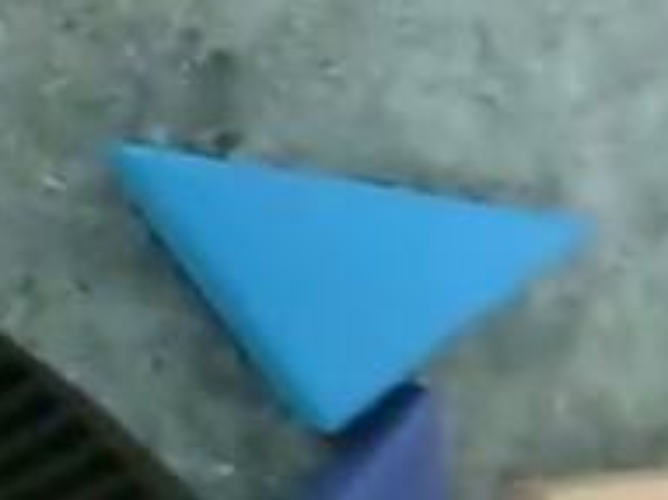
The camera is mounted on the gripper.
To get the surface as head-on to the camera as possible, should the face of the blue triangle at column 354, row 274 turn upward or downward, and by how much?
turn it 4 deg downward
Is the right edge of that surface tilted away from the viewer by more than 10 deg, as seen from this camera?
yes
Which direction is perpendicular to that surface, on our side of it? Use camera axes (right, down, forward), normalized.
x=0.38, y=-0.07, z=-0.92
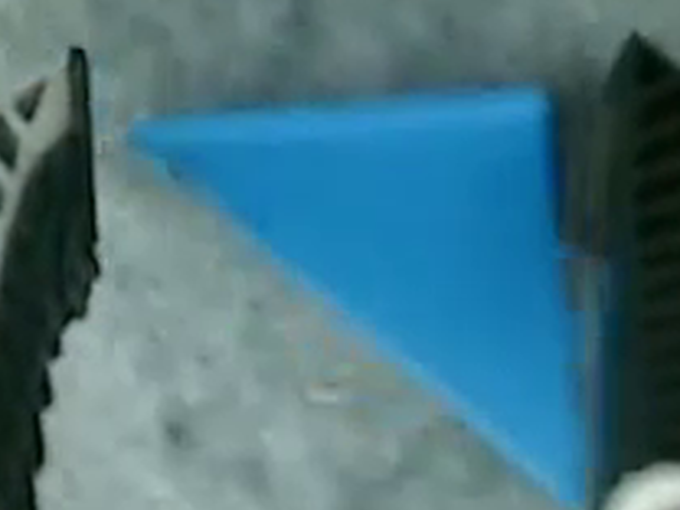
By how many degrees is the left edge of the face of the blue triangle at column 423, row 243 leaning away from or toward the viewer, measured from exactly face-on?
3 deg away from the viewer
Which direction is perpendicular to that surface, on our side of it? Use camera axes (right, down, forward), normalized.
x=-0.10, y=0.29, z=-0.95
